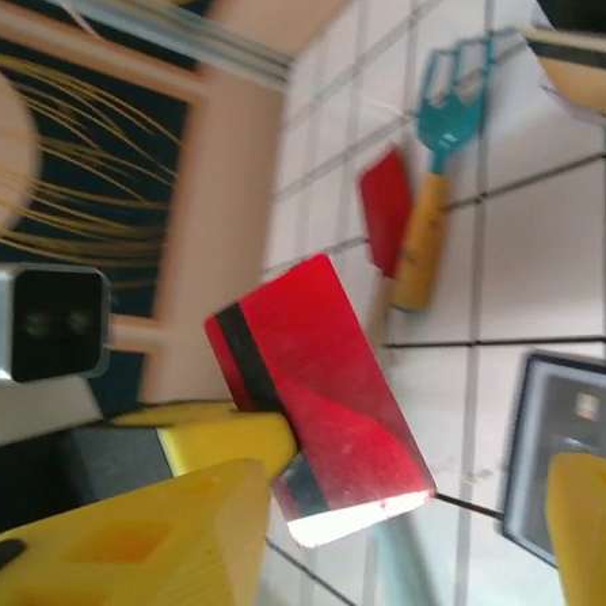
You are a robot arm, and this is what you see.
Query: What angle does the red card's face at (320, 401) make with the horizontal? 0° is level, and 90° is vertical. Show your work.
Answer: Normal (right, down, forward): [-0.50, 0.05, -0.86]
Up: [-0.90, -0.16, -0.41]
Result: 37 degrees
